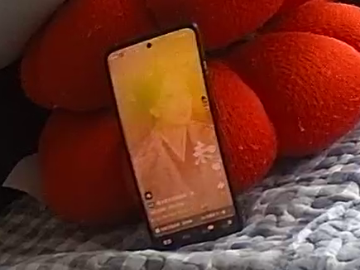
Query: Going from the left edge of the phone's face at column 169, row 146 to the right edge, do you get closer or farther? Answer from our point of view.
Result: Closer.
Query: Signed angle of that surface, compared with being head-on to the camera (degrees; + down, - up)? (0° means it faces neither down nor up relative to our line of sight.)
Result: 11
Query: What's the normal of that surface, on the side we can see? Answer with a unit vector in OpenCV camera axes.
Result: (-0.22, 0.17, -0.96)
